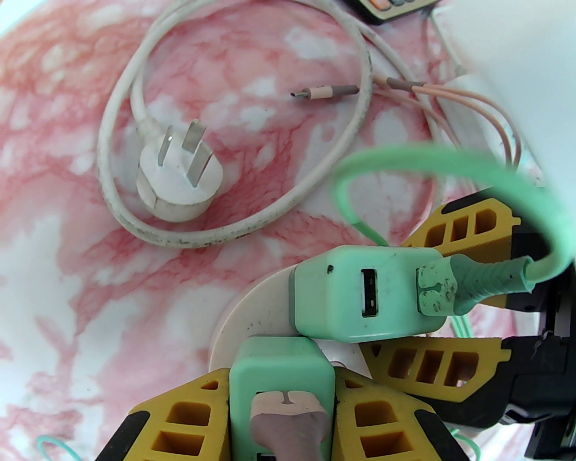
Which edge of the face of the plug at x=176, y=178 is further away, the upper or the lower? the upper edge
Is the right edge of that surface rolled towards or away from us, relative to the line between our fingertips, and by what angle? away from us by 25 degrees
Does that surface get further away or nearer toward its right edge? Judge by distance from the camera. further away
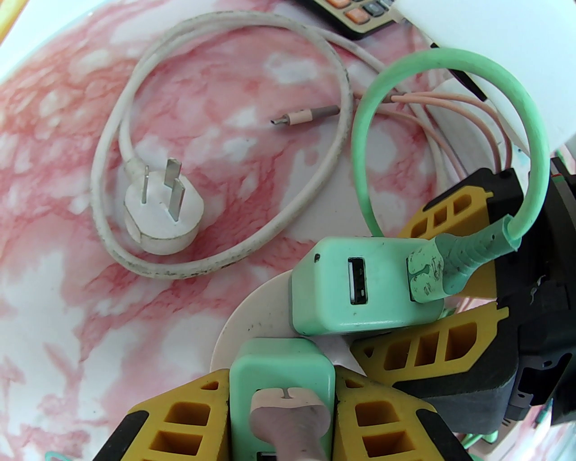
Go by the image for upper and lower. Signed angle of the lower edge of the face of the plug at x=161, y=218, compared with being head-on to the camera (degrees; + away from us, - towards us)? -28
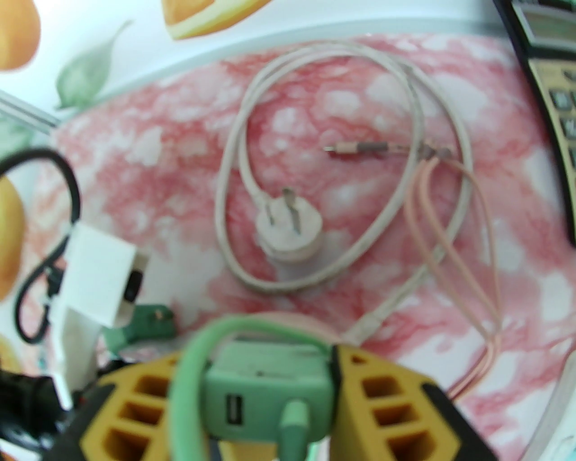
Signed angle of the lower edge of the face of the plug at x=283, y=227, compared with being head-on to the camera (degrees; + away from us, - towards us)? -16
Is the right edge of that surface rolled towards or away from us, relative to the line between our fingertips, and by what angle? towards us by 26 degrees
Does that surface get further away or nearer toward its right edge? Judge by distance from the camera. nearer
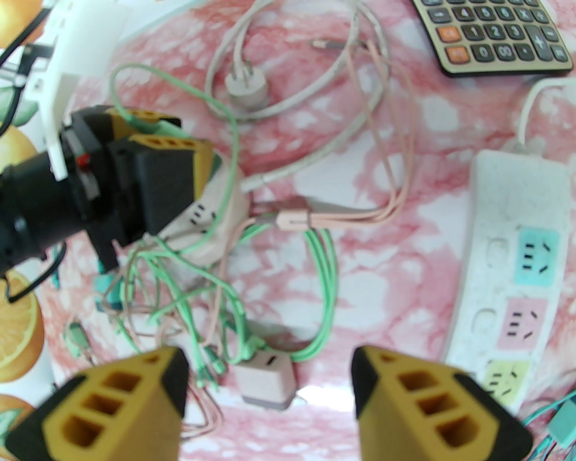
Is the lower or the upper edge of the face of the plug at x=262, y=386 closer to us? the upper edge
